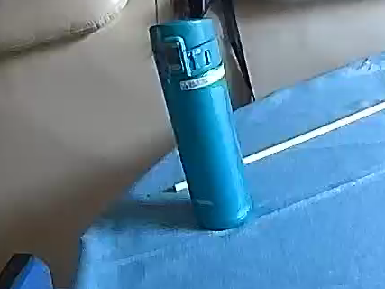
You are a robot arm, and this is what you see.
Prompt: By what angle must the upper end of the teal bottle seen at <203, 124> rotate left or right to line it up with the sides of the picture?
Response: turn it right by 14 degrees

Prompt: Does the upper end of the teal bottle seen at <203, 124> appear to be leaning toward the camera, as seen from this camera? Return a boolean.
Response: true

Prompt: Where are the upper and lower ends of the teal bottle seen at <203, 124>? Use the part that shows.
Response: <178, 19> and <229, 229>

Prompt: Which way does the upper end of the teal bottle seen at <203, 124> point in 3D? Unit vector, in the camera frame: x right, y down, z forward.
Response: x=-0.22, y=-0.86, z=-0.47

